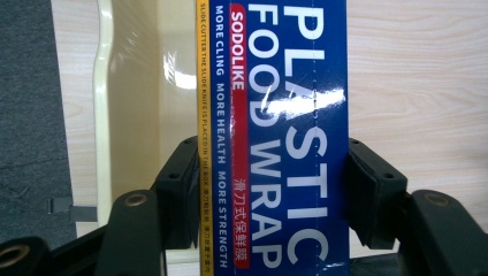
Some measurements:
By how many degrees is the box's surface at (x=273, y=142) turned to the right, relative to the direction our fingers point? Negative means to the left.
5
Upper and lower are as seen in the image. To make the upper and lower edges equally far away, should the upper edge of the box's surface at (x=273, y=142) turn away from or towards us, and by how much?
0 degrees.
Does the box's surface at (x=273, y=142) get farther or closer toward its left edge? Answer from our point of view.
Closer.
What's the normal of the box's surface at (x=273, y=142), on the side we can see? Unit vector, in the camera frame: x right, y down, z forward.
[0.08, -0.01, -1.00]
